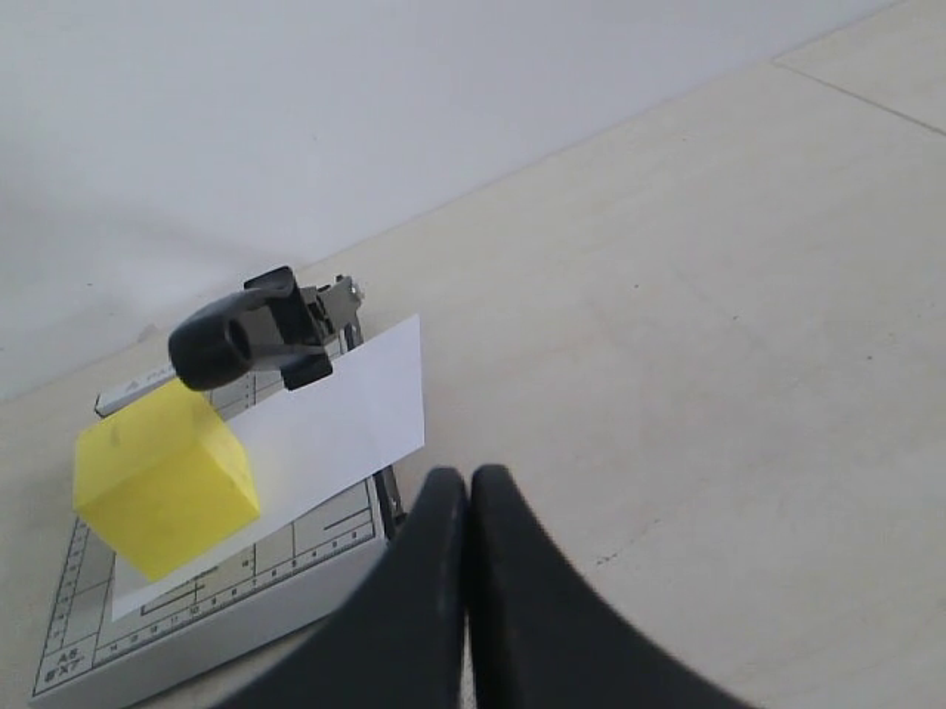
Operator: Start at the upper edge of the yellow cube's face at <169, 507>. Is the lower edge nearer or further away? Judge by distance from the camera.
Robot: Further away.
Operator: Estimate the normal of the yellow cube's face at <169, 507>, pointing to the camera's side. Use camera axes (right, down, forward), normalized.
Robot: x=0.41, y=0.46, z=-0.79
